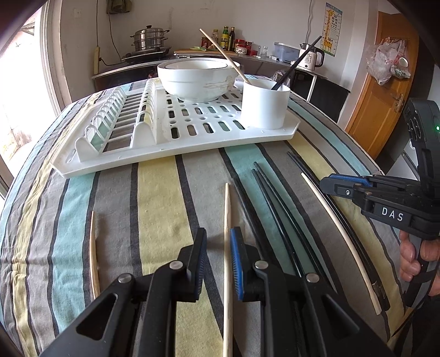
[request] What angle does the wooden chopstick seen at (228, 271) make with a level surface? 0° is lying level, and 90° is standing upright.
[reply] 0 degrees
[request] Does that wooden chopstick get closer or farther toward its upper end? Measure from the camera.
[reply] farther
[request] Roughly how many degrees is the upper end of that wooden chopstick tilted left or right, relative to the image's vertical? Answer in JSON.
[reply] {"direction": "none", "degrees": 0}
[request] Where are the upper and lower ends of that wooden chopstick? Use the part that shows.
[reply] (226, 183) and (227, 356)
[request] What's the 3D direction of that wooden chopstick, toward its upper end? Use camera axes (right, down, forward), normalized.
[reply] x=0.01, y=-0.73, z=0.68
